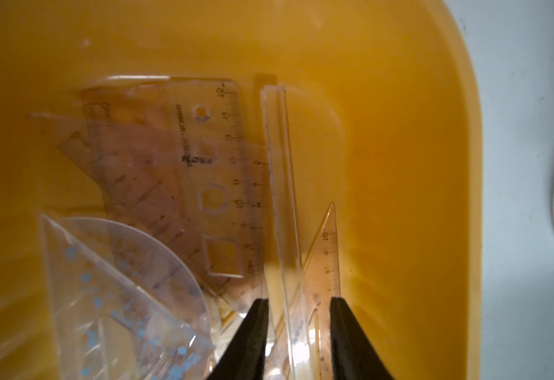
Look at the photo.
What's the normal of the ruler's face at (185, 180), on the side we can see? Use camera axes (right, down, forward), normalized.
x=0.15, y=0.08, z=-0.99

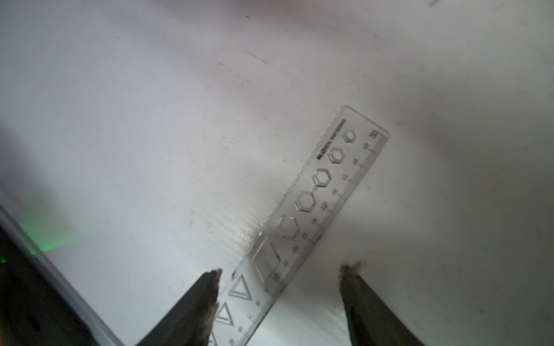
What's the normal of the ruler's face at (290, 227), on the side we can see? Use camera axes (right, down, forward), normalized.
x=-0.19, y=-0.03, z=-0.98

